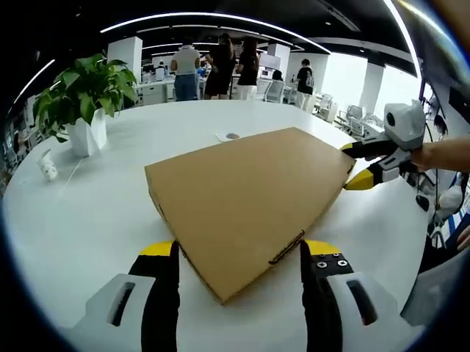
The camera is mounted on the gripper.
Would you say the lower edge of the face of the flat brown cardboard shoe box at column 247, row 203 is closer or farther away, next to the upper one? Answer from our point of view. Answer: Closer.
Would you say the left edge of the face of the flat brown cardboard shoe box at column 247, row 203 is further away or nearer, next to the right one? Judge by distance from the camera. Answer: Nearer.
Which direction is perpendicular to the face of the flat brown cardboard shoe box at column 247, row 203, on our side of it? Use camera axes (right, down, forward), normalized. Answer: [0.09, -0.77, -0.64]
